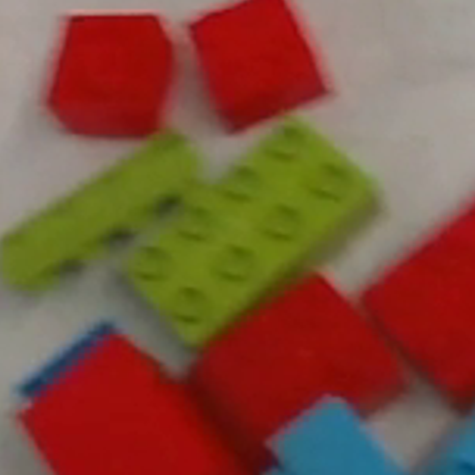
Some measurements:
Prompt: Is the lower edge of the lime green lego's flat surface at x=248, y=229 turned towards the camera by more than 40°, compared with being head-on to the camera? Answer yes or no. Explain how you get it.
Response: Normal (right, down, forward): (-0.22, -0.39, -0.90)
Result: no

